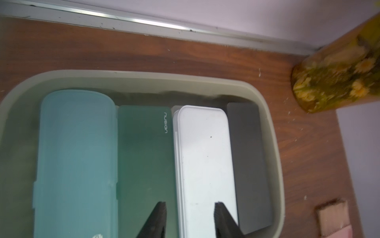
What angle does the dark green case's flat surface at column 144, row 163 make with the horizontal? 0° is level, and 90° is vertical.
2°
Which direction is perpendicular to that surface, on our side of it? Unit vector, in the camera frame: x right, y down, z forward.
x=0.31, y=-0.20, z=-0.93
